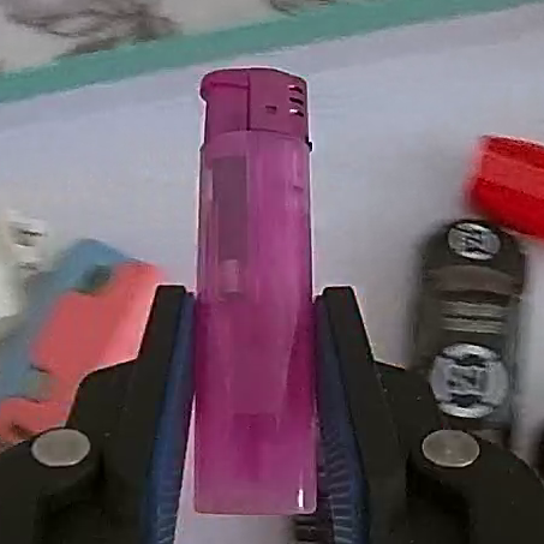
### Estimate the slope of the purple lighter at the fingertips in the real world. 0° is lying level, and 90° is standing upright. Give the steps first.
Ends: upper (253,67); lower (255,518)
Axis, lower to upper (right, down, forward): (-0.01, -0.99, 0.15)
Up: (-0.18, -0.27, -0.94)
Result: 8°

